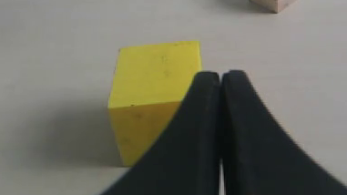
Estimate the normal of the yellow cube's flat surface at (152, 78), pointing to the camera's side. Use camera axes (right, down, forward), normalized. x=-0.16, y=-0.69, z=-0.70
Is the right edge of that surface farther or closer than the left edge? Closer.
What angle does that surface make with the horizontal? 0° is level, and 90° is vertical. 1 degree.
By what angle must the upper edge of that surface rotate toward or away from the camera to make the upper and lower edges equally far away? Turn it toward the camera by 47 degrees.
